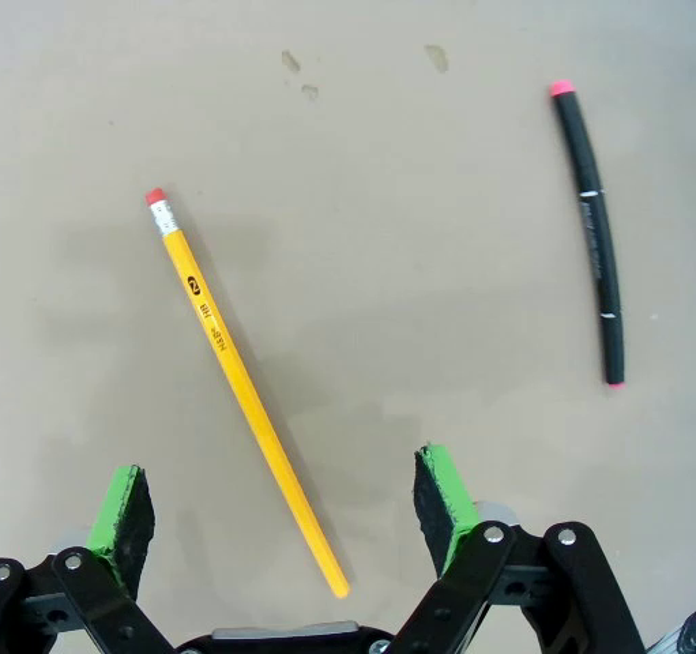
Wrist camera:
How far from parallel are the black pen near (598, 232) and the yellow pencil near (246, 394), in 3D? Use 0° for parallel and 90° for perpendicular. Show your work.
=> Ends: upper (559, 81); lower (614, 387)
Axis, lower to upper (right, down, forward): (-0.23, -0.95, -0.20)
Other ends: upper (153, 190); lower (343, 596)
Other axis, lower to upper: (-0.37, -0.90, -0.22)
Result: 9°
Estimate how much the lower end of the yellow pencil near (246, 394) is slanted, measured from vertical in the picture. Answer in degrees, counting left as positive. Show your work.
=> Ends: lower (343, 596); upper (153, 190)
Result: -25
